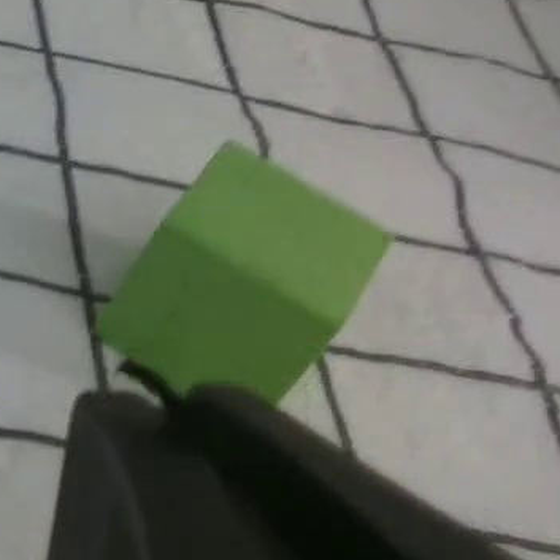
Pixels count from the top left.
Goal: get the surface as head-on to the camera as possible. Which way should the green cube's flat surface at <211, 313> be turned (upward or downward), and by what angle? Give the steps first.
Normal (right, down, forward): (-0.30, 0.51, -0.81)
Result: turn it 34 degrees up

